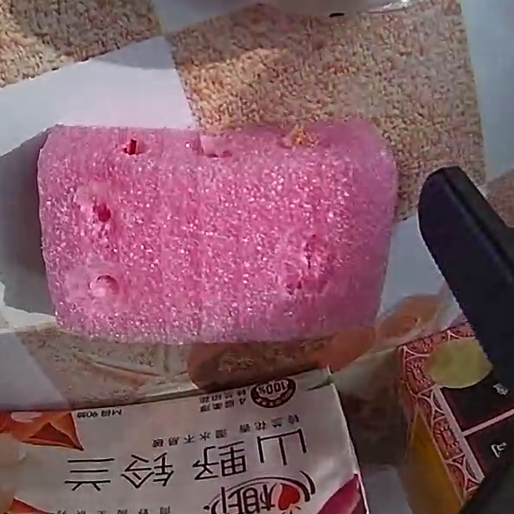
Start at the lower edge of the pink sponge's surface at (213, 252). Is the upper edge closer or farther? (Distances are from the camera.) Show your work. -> Normal (right, down, forward): x=0.10, y=0.54, z=-0.84
Result: Closer.
